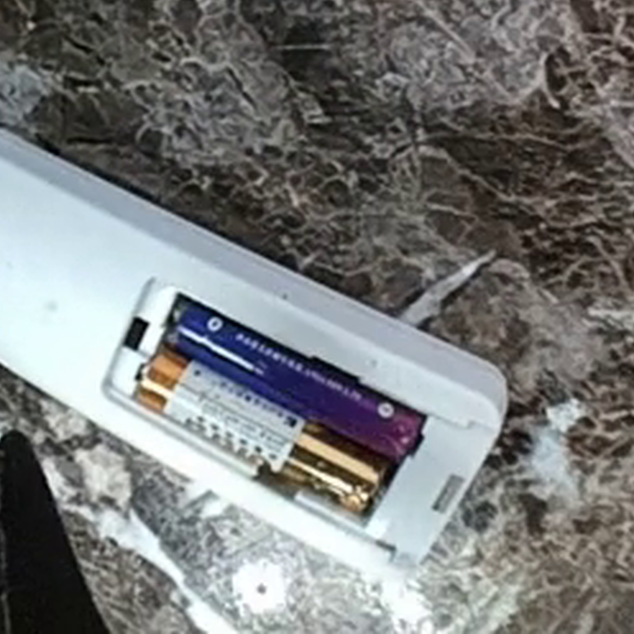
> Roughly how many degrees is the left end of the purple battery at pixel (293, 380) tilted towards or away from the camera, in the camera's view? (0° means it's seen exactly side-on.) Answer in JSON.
{"direction": "away", "degrees": 6}
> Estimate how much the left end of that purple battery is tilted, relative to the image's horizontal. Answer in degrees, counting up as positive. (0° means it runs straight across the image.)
26
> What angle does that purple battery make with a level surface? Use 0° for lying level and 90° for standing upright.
0°.
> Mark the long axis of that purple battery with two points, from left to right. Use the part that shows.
(169, 318) and (418, 440)
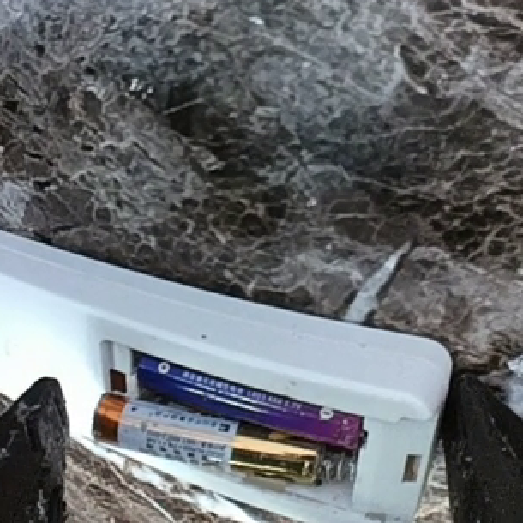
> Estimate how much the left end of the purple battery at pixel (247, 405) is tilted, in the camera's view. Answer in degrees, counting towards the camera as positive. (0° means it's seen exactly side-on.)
-18
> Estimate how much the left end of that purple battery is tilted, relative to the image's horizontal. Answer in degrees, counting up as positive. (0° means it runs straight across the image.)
16
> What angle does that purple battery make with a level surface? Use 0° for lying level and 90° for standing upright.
2°.
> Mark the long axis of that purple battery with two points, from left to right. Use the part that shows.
(135, 370) and (362, 434)
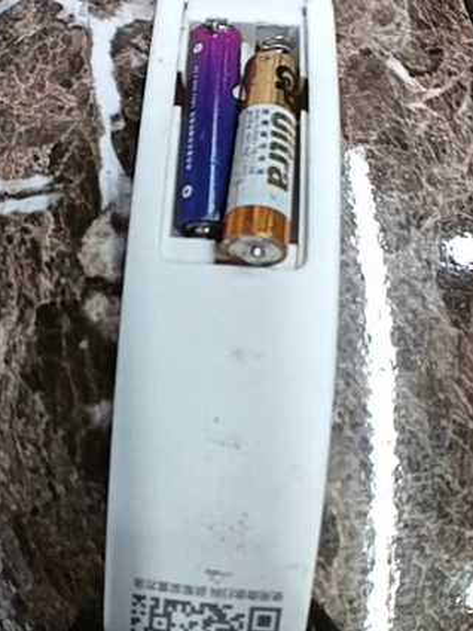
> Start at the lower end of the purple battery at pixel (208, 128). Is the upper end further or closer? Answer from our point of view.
Further.
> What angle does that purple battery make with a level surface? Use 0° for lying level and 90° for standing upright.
0°.
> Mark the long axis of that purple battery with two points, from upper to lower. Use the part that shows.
(219, 21) and (198, 236)
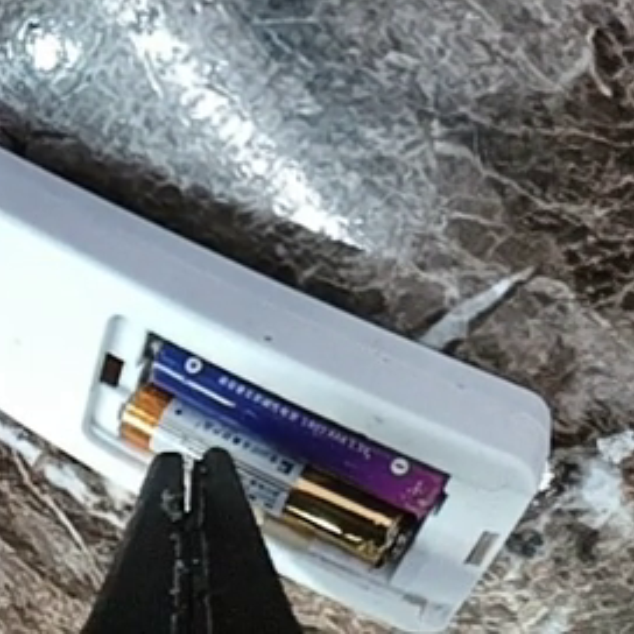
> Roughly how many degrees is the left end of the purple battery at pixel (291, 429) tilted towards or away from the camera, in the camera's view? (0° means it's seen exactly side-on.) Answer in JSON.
{"direction": "away", "degrees": 7}
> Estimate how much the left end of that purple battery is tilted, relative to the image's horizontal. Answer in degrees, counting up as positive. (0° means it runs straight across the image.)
26
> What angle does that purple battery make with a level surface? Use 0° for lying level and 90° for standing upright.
0°.
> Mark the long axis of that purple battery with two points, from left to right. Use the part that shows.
(147, 354) and (440, 498)
